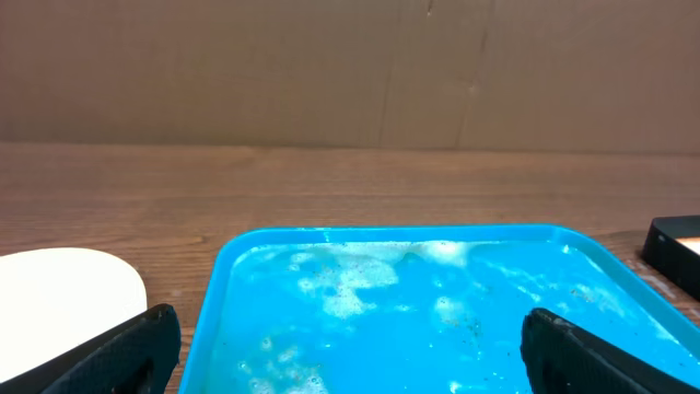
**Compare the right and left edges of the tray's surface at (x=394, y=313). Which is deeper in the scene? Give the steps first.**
Normal (right, down, forward): [0.07, -0.86, -0.51]
Result: Right

